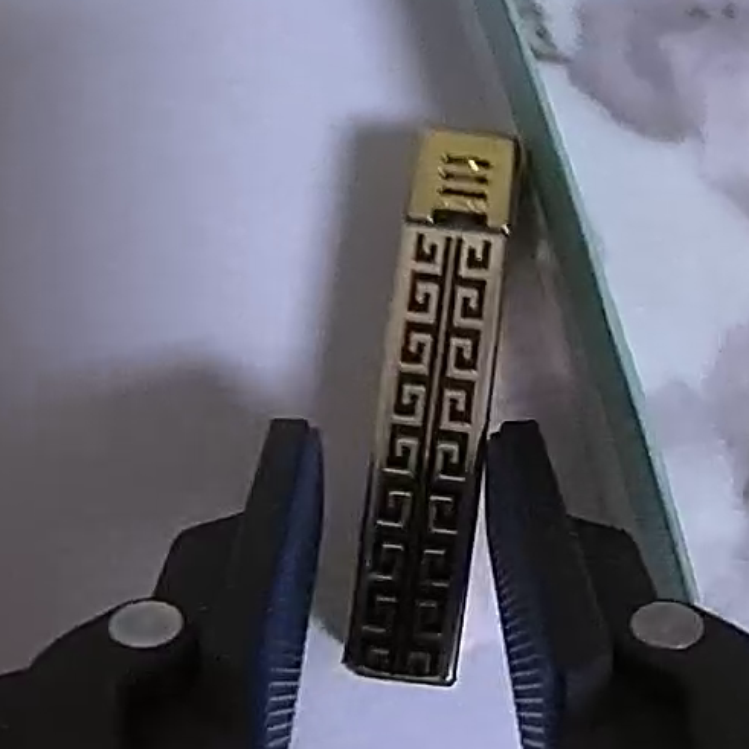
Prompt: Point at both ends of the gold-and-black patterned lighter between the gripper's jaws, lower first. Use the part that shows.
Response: x=391, y=681 and x=473, y=130

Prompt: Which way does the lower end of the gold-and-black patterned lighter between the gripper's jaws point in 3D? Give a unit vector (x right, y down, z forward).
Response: (-0.16, 0.98, -0.12)

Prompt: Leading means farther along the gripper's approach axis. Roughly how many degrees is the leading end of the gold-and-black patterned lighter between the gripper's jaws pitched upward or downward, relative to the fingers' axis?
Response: Up by 57°.

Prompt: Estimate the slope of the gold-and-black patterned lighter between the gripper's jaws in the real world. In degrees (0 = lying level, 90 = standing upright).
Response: 2°.

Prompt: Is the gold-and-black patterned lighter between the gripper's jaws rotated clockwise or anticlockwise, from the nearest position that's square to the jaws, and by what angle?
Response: Clockwise by 10°.

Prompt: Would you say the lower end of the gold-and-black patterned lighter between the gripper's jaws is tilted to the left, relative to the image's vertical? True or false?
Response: True.

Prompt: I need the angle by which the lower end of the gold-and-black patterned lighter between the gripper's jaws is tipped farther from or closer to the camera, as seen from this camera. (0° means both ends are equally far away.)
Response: Closer by 6°.

